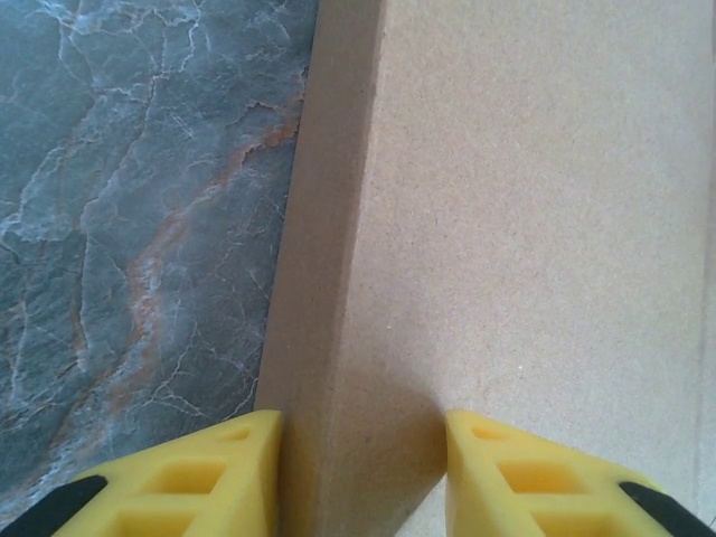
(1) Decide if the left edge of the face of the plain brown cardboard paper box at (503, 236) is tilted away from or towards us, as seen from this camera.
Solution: Towards us
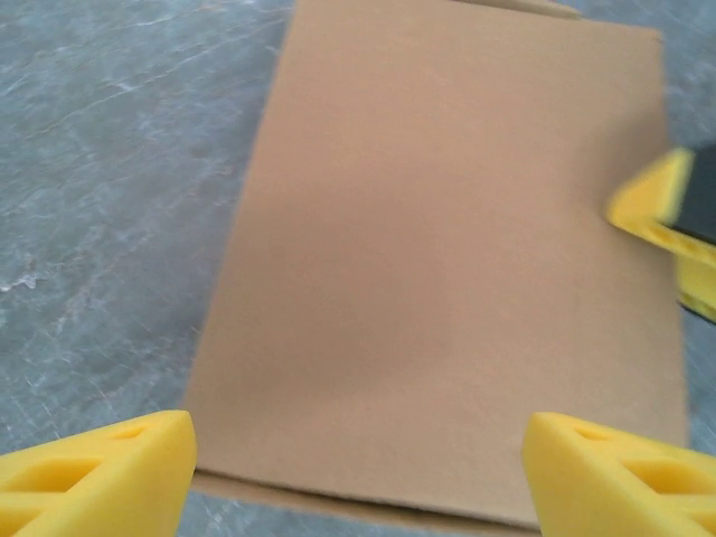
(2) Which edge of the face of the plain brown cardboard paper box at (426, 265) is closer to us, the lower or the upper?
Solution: The lower edge
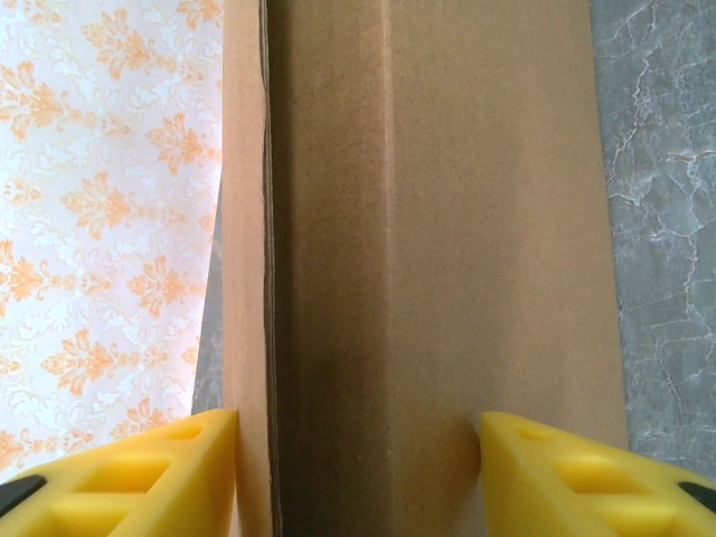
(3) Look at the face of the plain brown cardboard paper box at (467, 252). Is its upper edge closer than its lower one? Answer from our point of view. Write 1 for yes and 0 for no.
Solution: 0
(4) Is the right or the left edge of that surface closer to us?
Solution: The left edge
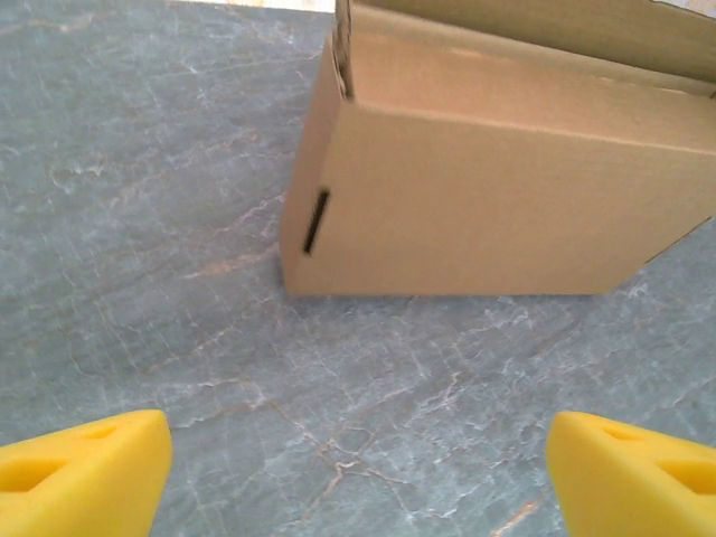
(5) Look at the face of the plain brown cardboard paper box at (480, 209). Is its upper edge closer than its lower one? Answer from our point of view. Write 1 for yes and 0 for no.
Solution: 1
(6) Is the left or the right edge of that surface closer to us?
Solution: The left edge
